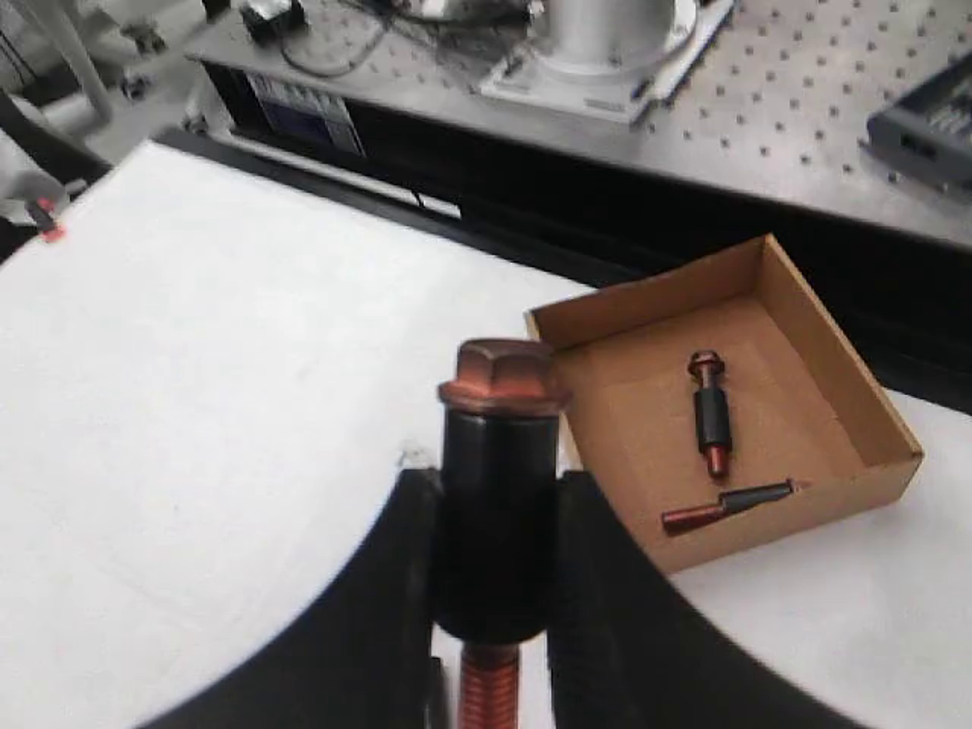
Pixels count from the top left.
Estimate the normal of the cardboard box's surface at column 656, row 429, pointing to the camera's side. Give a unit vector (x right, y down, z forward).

x=-0.19, y=-0.55, z=-0.81

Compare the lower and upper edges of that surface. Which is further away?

The upper edge

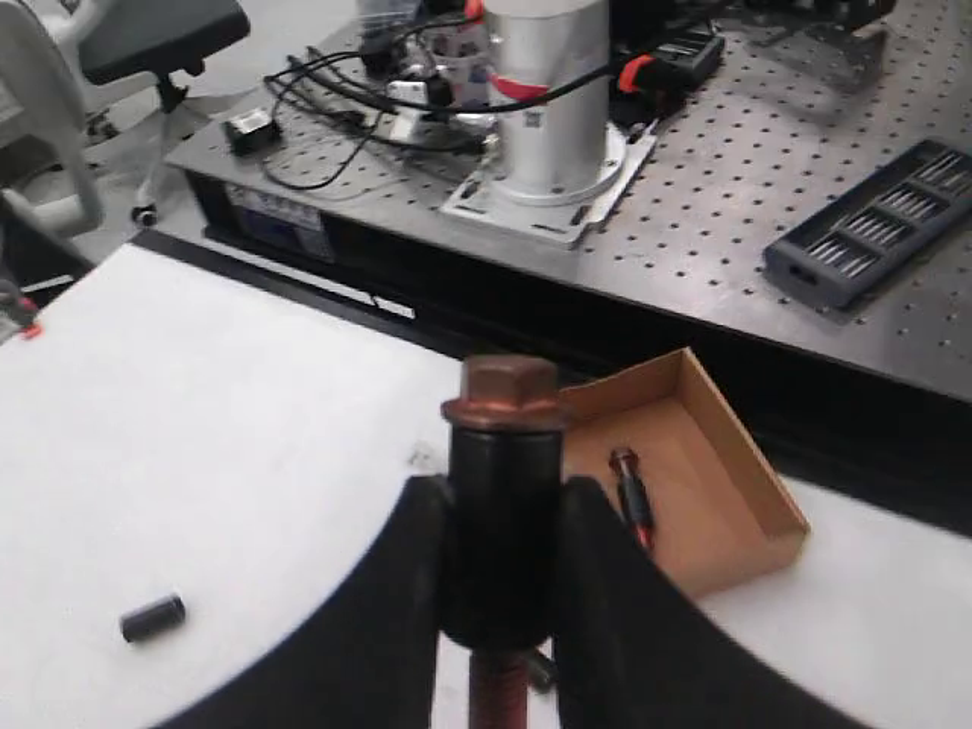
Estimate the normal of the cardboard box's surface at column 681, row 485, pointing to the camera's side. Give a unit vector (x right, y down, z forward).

x=-0.13, y=-0.64, z=-0.75

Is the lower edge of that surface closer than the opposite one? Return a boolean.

True

